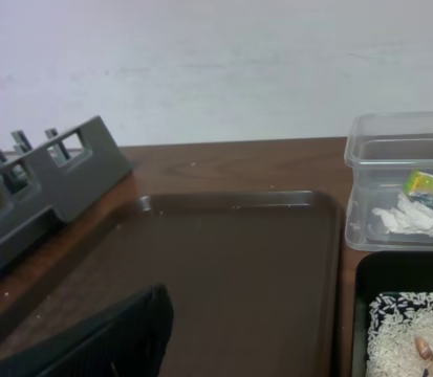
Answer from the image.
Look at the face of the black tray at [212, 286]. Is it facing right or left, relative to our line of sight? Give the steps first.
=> Normal (right, down, forward): [-0.24, -0.85, -0.47]
Result: Left.
